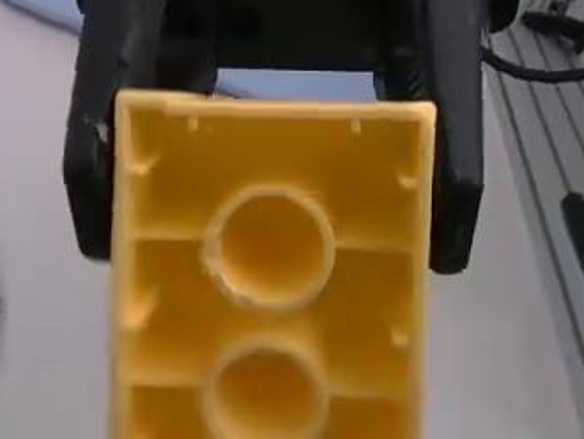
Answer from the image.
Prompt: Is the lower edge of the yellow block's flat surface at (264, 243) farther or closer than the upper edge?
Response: Farther.

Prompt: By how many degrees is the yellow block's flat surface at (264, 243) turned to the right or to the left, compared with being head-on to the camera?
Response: Left by 4°.

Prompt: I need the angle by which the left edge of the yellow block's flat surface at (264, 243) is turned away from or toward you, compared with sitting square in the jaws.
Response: Away by 1°.

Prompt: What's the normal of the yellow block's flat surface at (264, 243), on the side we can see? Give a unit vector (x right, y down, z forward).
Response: x=-0.03, y=0.16, z=-0.99

